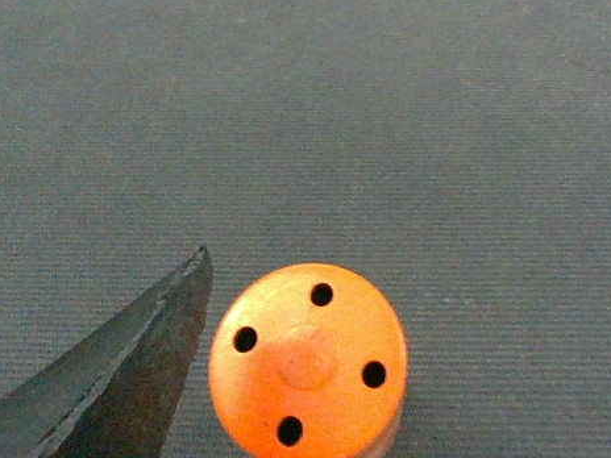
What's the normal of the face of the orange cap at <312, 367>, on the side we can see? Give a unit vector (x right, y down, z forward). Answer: x=-0.06, y=-0.51, z=-0.86
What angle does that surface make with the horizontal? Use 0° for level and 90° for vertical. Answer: 4°.
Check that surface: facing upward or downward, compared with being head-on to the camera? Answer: Up.
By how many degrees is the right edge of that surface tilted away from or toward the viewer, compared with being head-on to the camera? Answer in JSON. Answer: {"direction": "toward", "degrees": 3}
